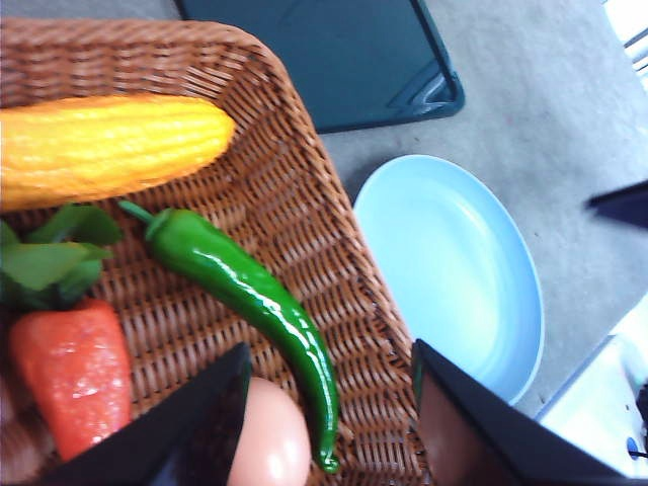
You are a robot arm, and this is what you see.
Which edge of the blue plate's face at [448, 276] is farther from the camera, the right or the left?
right
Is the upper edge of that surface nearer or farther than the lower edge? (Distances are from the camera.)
farther
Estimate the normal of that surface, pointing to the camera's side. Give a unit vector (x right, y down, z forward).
x=0.51, y=-0.31, z=-0.80
